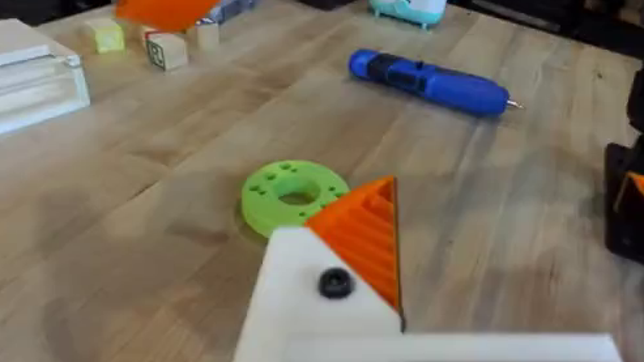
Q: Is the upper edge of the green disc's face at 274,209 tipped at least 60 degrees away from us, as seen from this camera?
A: no
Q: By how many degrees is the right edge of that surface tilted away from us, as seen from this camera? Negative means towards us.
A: 1
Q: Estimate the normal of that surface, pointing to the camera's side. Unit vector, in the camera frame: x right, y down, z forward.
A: (0.07, -0.77, -0.63)
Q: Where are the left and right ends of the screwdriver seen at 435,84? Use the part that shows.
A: 350,58 and 521,109
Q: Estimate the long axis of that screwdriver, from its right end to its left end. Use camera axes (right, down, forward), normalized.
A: (-0.89, -0.32, 0.31)
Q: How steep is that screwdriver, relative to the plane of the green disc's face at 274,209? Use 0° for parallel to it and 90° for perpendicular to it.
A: 1 degree
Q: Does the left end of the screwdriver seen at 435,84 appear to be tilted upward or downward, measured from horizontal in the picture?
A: up
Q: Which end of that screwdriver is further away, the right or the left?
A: left
